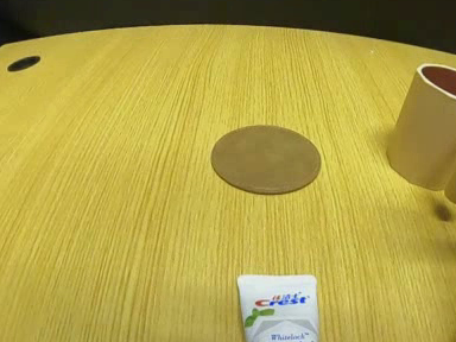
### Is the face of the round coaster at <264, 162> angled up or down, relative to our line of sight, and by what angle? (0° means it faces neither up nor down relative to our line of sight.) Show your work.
Normal (right, down, forward): (0.00, -0.73, -0.68)
Result: up by 49°

